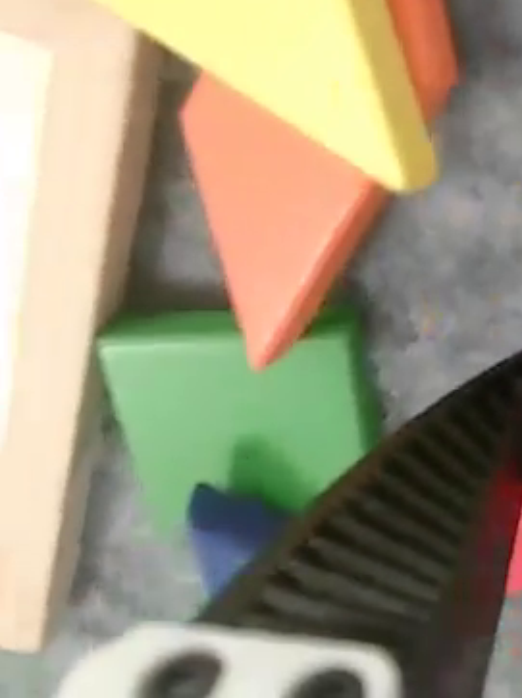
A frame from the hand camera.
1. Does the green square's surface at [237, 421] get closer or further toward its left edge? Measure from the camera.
Further
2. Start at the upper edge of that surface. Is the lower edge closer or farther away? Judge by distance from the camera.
Farther away
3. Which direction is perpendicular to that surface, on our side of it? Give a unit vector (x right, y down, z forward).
x=-0.32, y=0.52, z=-0.79
